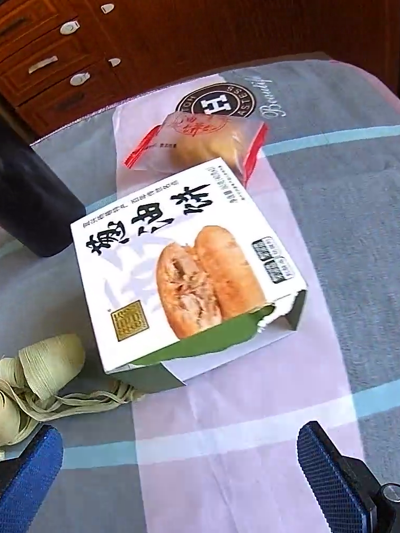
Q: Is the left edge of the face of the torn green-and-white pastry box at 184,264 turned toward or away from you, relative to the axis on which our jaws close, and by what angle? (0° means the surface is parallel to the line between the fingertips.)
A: 13 degrees away from me
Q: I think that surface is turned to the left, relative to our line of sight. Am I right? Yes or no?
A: Yes
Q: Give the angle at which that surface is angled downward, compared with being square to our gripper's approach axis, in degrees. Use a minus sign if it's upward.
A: -33
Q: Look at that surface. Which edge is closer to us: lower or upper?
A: The lower edge
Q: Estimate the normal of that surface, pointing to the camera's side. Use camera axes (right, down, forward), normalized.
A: [-0.17, -0.50, -0.85]
